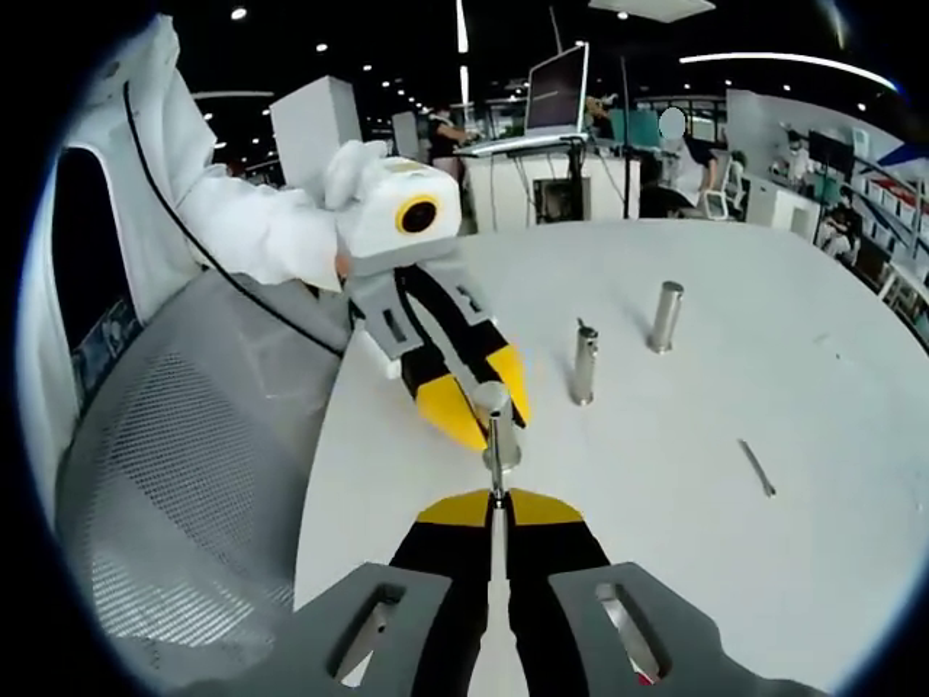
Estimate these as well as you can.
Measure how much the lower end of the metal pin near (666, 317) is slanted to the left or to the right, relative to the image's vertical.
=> 13 degrees left.
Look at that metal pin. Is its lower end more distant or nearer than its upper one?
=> More distant.
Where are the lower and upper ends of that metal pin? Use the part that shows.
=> (657, 352) and (674, 281)
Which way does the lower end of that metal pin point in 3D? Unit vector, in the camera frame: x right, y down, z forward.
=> x=0.16, y=0.78, z=0.60
